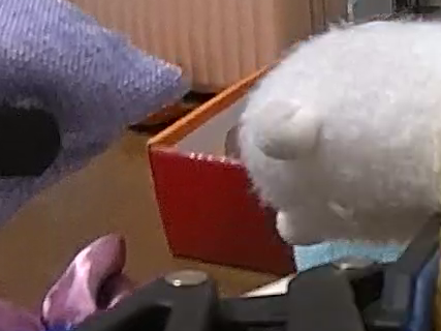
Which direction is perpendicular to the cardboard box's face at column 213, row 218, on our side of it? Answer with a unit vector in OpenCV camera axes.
(-0.50, 0.44, -0.74)
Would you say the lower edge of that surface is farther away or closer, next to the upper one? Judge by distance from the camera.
Farther away.
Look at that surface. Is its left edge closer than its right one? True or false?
False.
